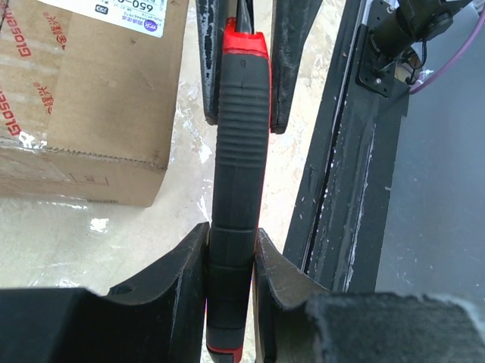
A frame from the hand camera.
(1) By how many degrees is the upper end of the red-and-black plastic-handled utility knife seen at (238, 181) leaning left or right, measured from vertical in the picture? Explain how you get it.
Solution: Ends: upper (255, 0); lower (222, 362)
Result: 5° right
